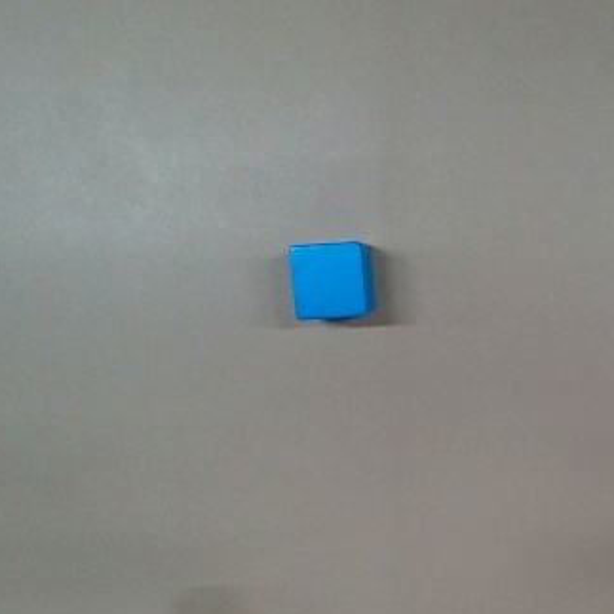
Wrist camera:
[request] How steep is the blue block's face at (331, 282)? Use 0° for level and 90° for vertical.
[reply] 2°
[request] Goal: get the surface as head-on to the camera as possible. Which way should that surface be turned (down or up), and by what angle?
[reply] 0°
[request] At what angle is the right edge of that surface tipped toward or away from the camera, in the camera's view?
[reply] toward the camera by 10°
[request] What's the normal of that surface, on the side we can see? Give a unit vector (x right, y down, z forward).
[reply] [-0.20, 0.04, -0.98]
